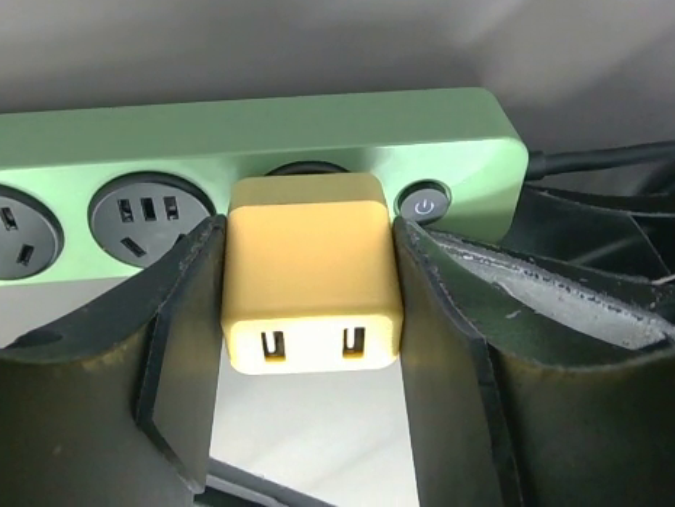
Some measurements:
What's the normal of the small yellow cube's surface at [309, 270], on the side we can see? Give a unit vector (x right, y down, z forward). [0.02, -0.53, -0.85]
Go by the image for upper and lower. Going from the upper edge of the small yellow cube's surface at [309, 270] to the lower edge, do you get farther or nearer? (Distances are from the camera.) Nearer.
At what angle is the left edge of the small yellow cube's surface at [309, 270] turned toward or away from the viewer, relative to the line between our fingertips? 0 degrees.
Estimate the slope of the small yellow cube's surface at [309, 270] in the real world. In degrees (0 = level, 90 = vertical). 75 degrees.
